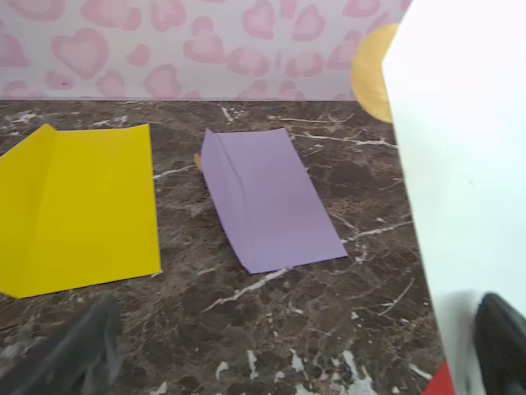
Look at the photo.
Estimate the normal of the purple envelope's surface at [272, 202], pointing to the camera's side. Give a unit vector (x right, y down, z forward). [0.16, -0.70, -0.69]
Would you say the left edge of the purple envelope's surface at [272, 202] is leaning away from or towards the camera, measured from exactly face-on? towards
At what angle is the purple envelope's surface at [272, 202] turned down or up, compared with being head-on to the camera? 45° up
